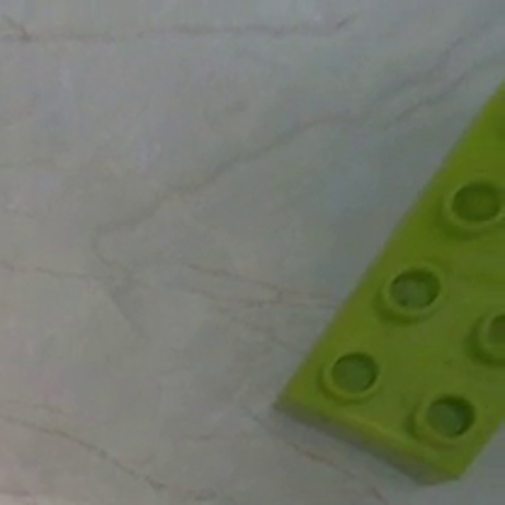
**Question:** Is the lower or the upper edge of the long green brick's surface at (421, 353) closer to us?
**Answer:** Lower.

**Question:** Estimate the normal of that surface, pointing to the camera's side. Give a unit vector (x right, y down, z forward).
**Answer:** x=0.02, y=-0.29, z=-0.96

